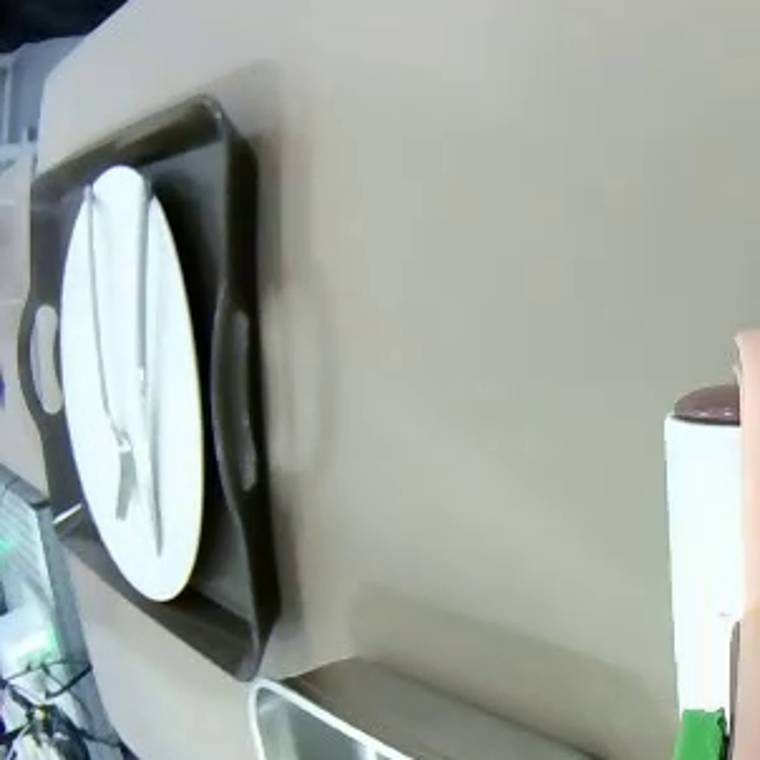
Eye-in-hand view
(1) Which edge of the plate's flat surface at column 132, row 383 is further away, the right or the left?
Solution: Left
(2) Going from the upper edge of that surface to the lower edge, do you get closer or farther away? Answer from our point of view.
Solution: Farther away
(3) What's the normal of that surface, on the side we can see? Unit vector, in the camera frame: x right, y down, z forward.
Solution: [-0.81, 0.17, -0.56]
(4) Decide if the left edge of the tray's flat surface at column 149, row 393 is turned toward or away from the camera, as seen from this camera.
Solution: Away
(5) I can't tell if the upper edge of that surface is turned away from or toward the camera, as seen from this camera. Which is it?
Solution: Toward
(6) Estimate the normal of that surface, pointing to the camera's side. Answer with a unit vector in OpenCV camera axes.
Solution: [-0.81, 0.16, -0.56]
